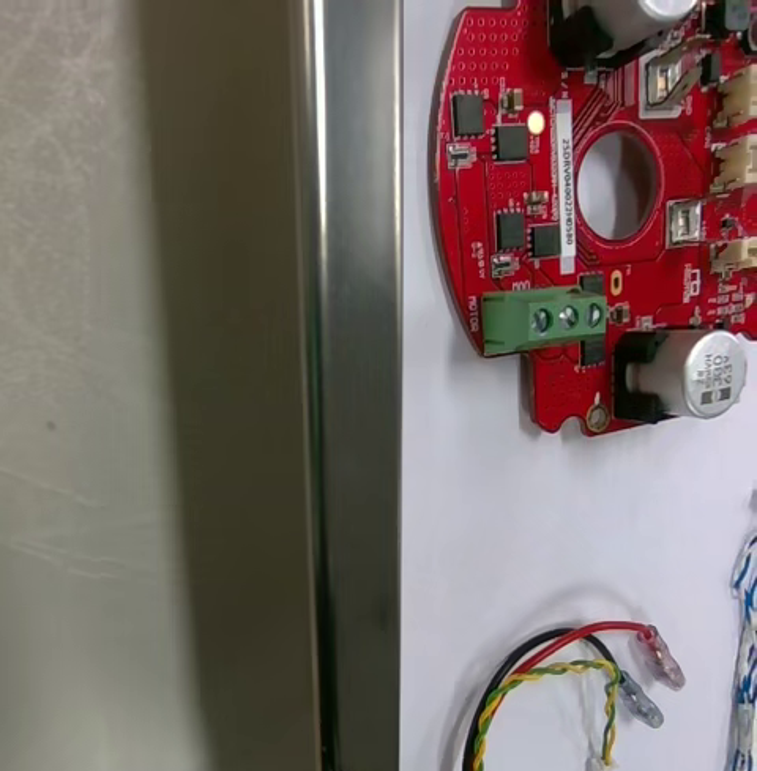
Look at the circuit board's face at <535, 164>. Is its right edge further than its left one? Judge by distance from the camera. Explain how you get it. Normal (right, down, forward): x=0.39, y=0.13, z=-0.91
Result: yes
